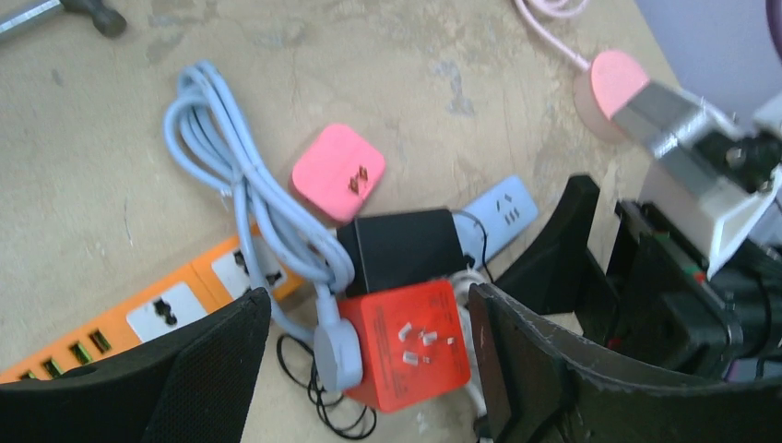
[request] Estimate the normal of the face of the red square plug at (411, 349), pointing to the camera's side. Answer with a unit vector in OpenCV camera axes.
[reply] (0.38, -0.23, -0.89)
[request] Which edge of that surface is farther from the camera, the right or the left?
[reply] The right edge.
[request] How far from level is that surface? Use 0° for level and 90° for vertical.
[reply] 2°.
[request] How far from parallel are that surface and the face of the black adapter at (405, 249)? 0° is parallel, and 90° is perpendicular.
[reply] 4°.
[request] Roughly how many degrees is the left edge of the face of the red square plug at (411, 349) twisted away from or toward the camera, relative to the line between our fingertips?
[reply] 23° toward the camera.
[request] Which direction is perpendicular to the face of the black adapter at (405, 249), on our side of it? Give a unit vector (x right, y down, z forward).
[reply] (0.39, -0.29, -0.87)
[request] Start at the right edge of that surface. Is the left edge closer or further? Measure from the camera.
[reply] Closer.
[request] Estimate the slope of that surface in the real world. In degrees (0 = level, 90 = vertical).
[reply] 5°.
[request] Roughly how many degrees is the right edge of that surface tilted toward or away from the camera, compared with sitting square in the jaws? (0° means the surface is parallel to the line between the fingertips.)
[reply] 23° away from the camera.
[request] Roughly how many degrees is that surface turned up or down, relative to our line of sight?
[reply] 15° up.
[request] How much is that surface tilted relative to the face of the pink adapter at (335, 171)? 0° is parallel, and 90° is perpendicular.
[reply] 7°.
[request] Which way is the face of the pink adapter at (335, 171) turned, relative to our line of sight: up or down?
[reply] Up.
